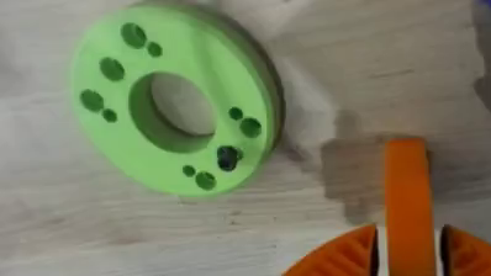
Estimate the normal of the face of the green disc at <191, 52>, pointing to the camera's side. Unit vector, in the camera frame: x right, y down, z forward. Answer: x=-0.27, y=0.39, z=-0.88
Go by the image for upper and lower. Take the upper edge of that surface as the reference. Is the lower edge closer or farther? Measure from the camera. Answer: Farther
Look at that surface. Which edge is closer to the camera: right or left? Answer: Right
